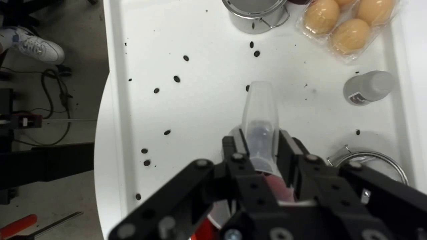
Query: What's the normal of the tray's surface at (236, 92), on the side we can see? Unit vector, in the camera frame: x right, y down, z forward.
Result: (-0.18, -0.03, -0.98)
